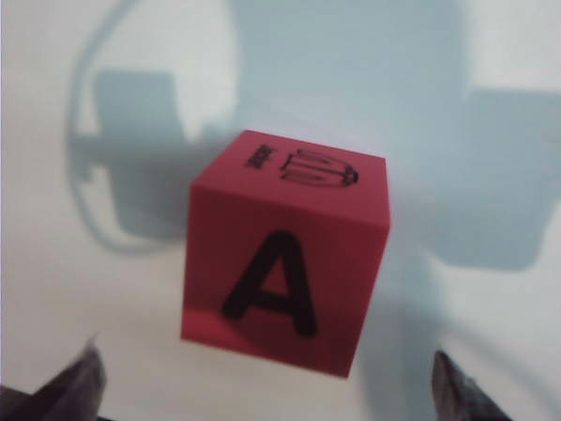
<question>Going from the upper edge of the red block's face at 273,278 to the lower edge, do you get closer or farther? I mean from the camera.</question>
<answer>Farther.</answer>
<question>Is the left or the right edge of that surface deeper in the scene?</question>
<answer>Left.</answer>
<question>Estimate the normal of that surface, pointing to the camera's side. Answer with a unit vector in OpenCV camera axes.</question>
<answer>x=-0.19, y=0.42, z=-0.89</answer>
